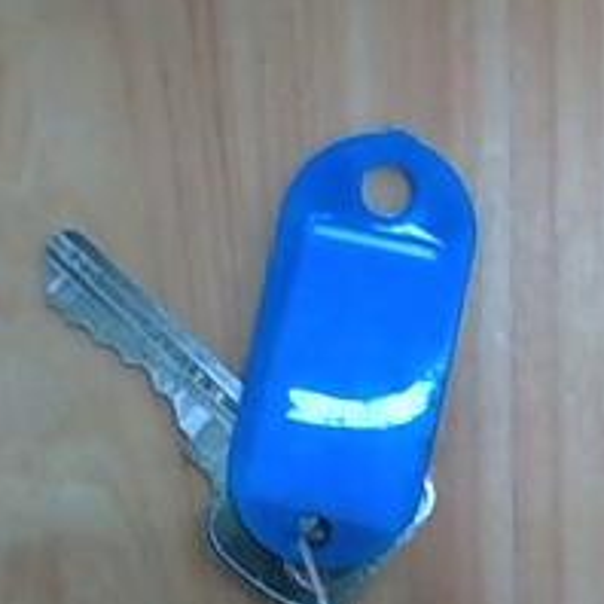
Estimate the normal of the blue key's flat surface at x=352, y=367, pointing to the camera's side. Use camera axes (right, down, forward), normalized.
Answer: x=0.06, y=-0.18, z=-0.98
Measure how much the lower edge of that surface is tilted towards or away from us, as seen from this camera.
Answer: 8° towards us
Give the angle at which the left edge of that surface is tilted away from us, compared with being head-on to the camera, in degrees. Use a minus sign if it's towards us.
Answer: -5
